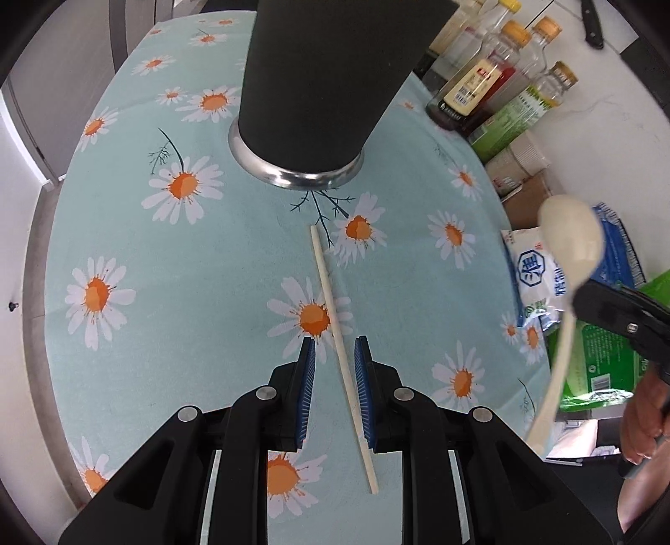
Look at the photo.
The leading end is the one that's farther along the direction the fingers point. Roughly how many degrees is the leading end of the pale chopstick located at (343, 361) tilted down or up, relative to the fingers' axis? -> Up by 62°.
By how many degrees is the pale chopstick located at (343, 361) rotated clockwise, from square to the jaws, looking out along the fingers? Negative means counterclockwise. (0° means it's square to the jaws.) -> -15
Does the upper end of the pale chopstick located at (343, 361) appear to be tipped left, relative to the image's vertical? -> Yes.
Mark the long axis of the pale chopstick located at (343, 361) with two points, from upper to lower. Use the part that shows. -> (312, 225) and (375, 494)
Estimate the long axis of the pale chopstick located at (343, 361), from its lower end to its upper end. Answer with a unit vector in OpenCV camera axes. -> x=-0.22, y=-0.94, z=0.24
